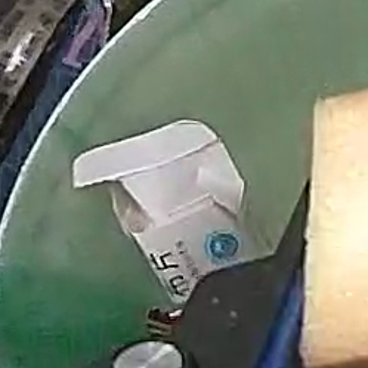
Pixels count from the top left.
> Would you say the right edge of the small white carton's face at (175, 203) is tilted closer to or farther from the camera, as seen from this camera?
Closer.
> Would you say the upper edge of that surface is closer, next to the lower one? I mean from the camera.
Yes.
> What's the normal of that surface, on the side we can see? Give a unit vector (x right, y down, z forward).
[-0.15, 0.26, -0.95]
